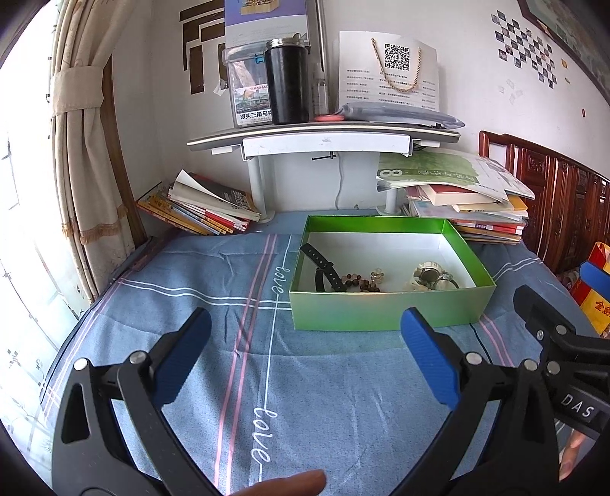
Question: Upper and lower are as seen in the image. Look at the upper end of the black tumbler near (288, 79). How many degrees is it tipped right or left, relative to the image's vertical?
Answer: 3 deg left

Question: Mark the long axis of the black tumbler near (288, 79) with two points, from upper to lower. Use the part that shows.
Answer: (286, 35) and (291, 124)

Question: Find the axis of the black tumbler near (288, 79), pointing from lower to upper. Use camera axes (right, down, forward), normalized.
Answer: x=-0.05, y=-0.82, z=-0.57

